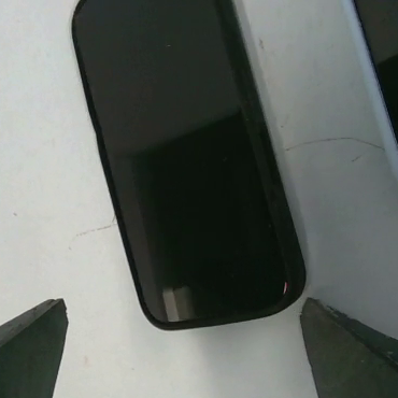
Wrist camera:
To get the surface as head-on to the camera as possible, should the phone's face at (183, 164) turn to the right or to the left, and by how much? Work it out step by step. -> Normal (right, down, forward): (-0.59, 0.04, -0.81)
Result: Turn it 38° to the right
